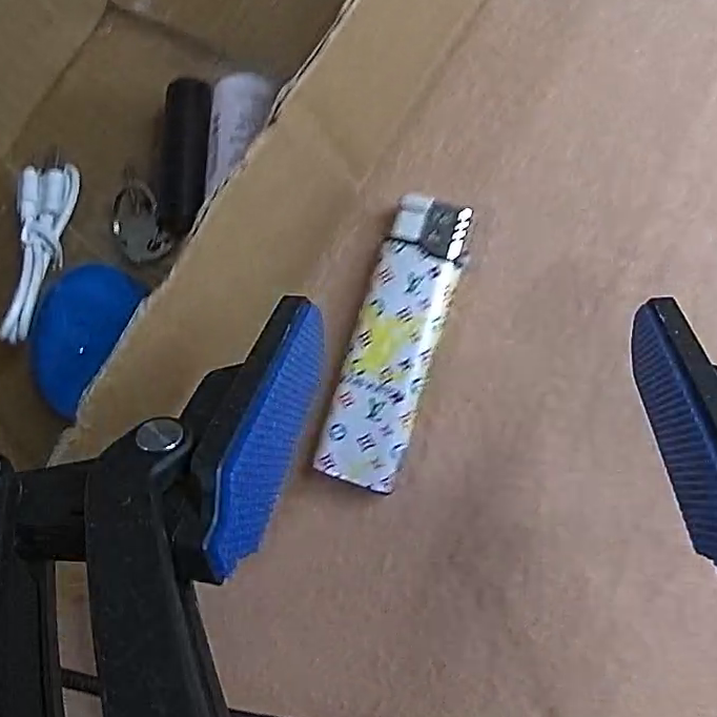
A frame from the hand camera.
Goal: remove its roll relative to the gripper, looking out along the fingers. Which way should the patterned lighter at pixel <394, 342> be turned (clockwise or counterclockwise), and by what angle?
turn it counterclockwise by 22°
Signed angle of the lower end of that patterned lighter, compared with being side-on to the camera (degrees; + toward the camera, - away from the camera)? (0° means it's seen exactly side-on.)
5
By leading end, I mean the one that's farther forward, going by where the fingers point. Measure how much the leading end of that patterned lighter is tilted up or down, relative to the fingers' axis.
up by 51°
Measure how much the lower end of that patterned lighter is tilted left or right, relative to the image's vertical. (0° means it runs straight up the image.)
left by 19°
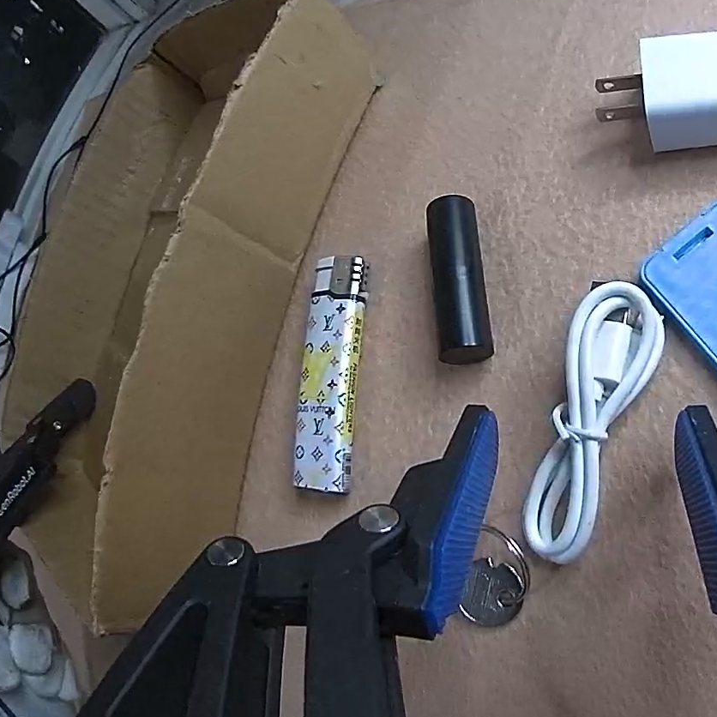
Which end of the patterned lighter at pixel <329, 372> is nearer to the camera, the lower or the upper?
the lower end
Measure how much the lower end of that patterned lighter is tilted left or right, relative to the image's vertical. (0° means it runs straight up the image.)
left by 5°
